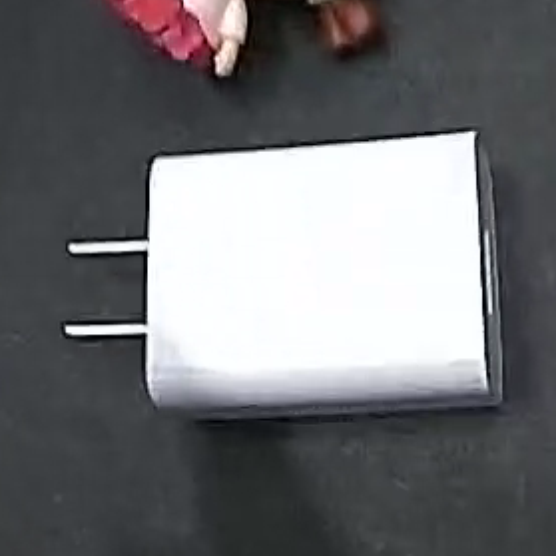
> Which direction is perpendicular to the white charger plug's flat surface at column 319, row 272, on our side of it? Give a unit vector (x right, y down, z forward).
[-0.19, -0.17, -0.97]
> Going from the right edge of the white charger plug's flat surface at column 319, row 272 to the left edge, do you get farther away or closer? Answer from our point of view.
Farther away.
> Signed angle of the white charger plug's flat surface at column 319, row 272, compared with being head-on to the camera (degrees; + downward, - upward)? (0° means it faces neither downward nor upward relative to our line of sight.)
-10
